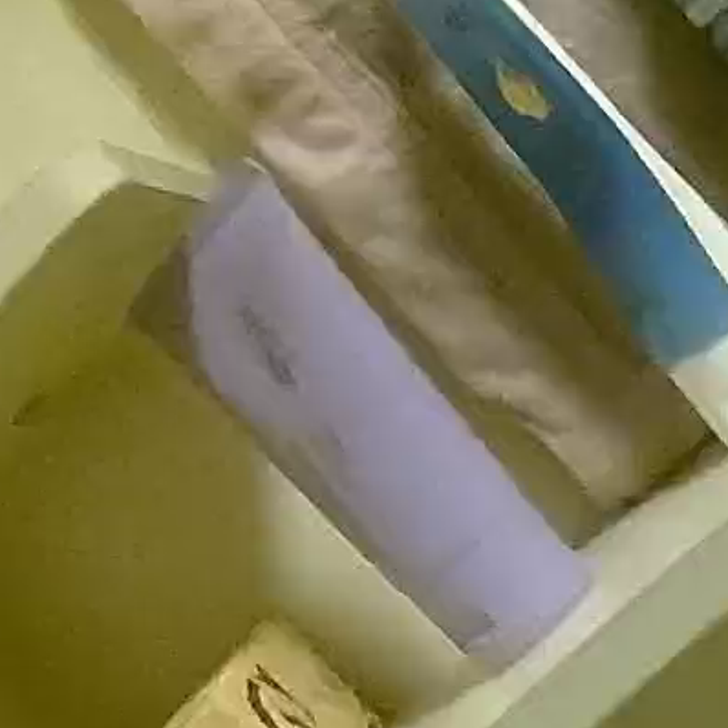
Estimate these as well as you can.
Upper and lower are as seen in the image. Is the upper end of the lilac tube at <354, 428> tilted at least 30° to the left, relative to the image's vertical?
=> yes
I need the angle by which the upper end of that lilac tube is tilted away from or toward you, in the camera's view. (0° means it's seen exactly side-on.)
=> 6° away
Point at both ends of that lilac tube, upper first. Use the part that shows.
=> <182, 217> and <533, 644>
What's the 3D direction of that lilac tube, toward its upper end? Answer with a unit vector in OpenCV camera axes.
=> (-0.63, -0.77, 0.13)
